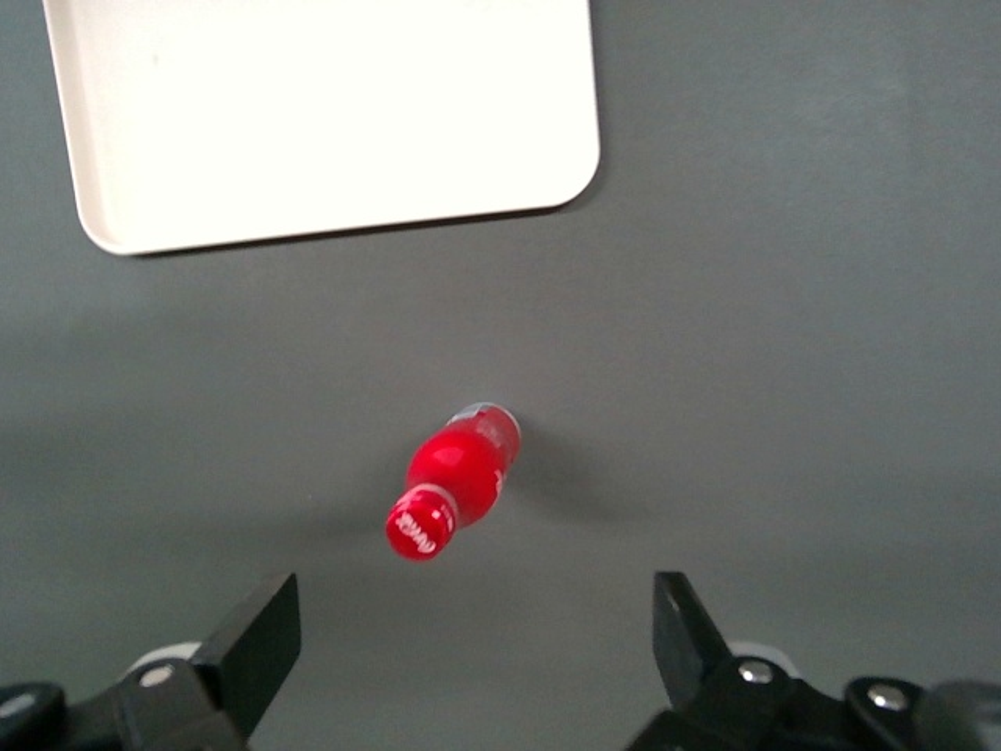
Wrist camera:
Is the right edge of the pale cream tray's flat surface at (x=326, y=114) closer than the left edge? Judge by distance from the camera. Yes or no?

yes

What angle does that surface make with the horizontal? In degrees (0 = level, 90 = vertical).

1°

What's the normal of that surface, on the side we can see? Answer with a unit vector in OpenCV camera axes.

[-0.12, 0.09, -0.99]

